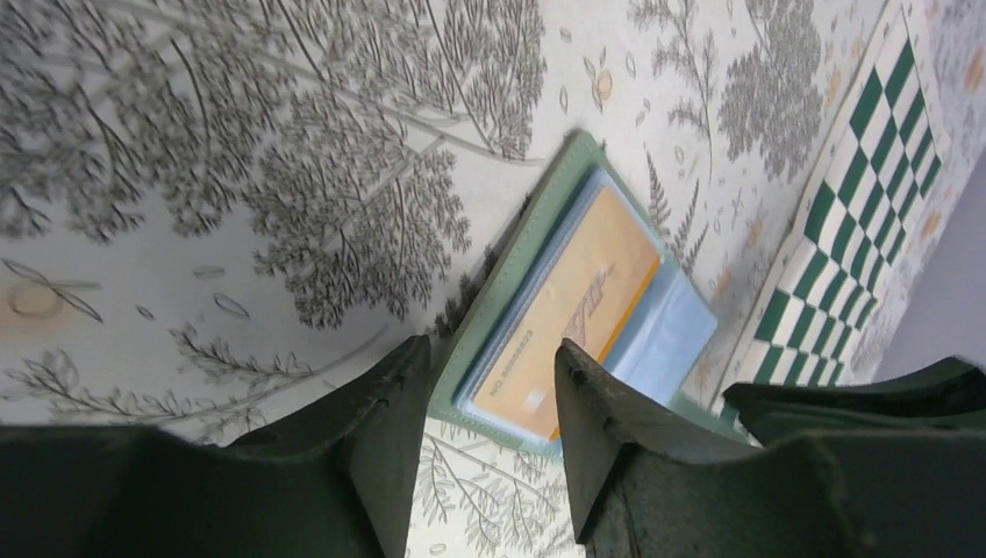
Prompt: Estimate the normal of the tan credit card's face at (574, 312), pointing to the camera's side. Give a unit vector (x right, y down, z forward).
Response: x=0.60, y=0.29, z=-0.75

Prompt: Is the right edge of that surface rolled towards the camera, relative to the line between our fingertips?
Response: No

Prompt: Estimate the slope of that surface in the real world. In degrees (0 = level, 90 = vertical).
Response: 3°

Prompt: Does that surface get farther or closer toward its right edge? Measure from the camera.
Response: Farther

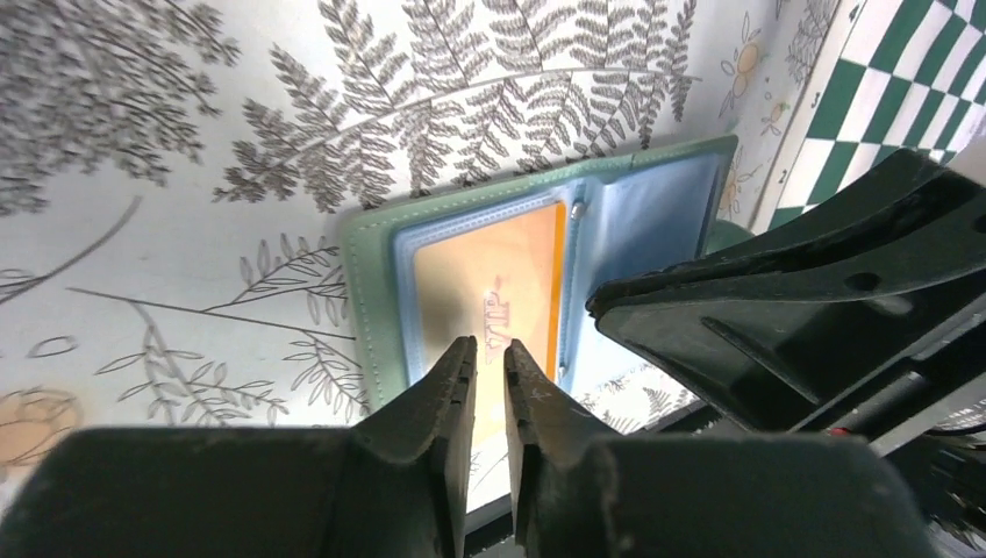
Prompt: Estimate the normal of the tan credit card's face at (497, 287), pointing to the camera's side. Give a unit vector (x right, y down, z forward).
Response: x=0.56, y=0.42, z=-0.71

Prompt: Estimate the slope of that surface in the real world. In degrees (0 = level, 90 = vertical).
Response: 1°

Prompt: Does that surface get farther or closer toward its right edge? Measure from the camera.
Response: Farther

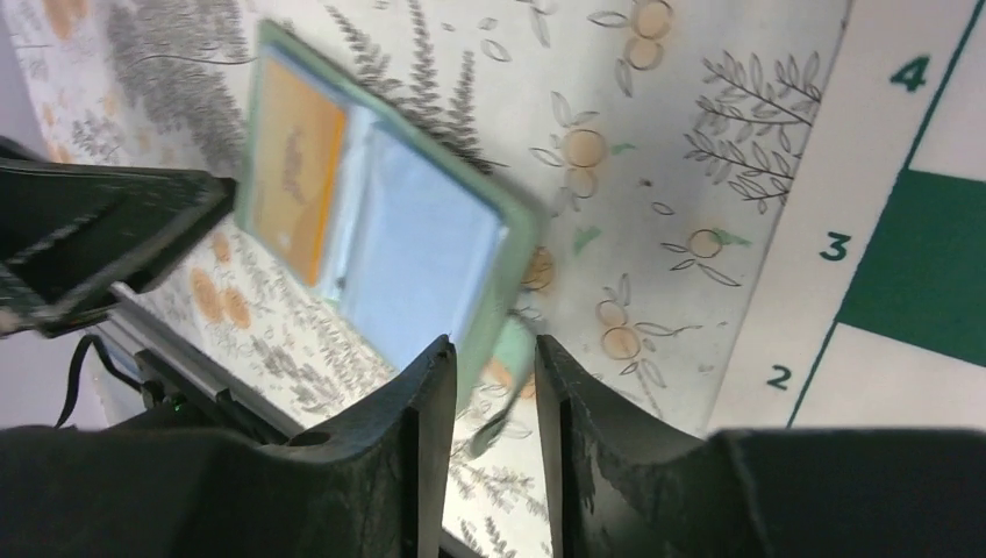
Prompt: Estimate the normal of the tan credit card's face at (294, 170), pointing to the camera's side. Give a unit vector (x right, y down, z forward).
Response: x=-0.64, y=0.23, z=-0.73

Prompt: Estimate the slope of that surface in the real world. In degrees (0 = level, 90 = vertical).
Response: 5°

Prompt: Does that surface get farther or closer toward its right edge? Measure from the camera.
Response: Closer

